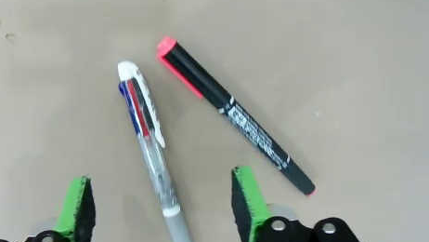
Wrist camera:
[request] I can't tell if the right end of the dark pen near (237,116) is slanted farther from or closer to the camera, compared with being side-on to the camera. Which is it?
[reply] farther from the camera
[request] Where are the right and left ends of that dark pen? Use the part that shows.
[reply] (313,192) and (159,42)
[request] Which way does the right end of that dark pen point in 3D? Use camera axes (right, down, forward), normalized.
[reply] (0.69, 0.64, 0.33)
